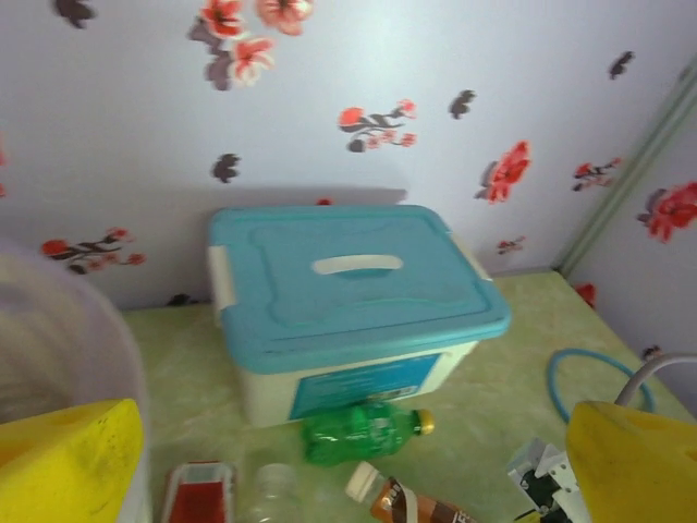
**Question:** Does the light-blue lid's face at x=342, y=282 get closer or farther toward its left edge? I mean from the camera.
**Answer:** Closer.

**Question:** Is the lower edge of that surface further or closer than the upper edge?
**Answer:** Closer.

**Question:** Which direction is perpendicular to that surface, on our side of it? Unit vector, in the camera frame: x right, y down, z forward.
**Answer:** [0.21, -0.75, -0.63]

